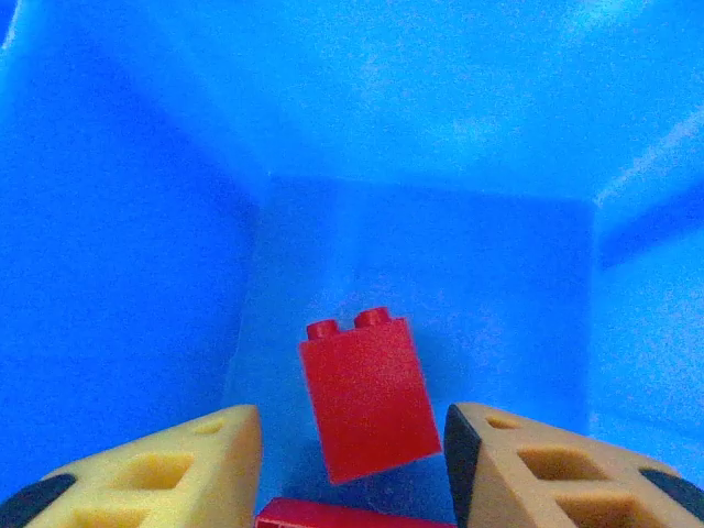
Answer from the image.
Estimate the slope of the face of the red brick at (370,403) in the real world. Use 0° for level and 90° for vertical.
3 deg
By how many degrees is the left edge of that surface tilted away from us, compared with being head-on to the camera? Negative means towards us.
2
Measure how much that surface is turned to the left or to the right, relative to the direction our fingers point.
5 deg to the left
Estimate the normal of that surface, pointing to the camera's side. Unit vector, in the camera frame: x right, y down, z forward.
(-0.07, -0.22, -0.97)
